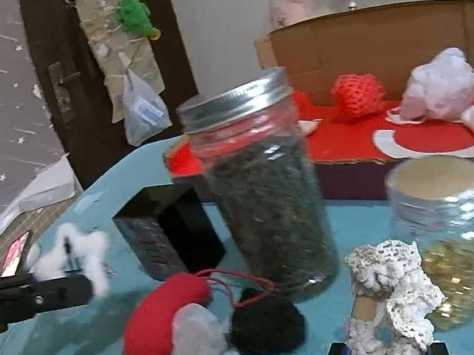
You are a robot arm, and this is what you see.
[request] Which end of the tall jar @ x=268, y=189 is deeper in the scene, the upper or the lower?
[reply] lower
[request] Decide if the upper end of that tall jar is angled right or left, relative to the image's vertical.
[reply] left
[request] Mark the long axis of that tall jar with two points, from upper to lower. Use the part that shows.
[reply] x=226, y=82 and x=315, y=294
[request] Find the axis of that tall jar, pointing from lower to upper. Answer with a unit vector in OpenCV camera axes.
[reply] [-0.40, -0.85, -0.35]
